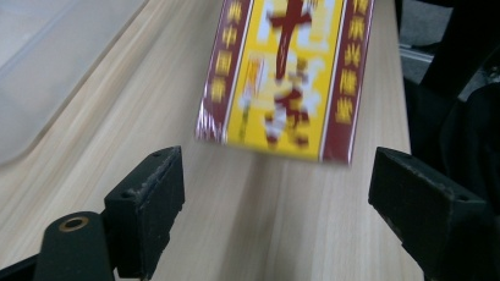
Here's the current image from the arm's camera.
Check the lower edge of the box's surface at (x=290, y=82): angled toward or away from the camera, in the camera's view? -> toward
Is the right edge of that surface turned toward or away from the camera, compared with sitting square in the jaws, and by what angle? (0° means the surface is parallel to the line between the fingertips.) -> 2° toward
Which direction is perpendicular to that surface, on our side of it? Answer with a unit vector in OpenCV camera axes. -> x=-0.05, y=-0.11, z=-0.99
